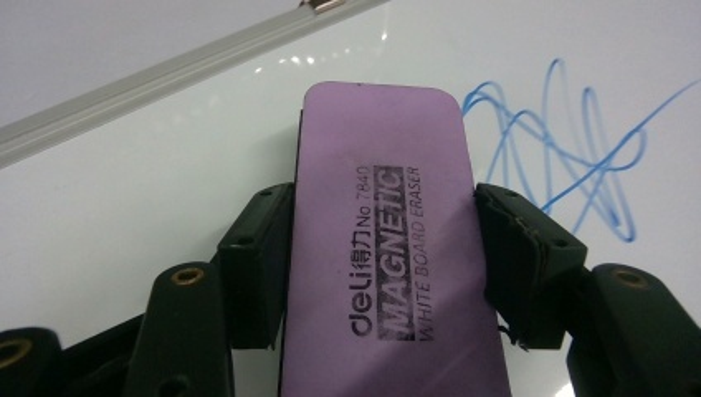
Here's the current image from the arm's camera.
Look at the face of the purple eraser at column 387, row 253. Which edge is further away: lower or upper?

upper

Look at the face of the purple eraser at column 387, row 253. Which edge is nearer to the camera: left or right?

left

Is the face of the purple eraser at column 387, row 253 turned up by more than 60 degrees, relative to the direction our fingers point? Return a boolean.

false

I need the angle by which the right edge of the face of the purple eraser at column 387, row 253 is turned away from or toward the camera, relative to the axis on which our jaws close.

4 degrees away

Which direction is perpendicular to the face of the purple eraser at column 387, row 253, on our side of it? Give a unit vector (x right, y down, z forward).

(0.07, -0.42, -0.90)

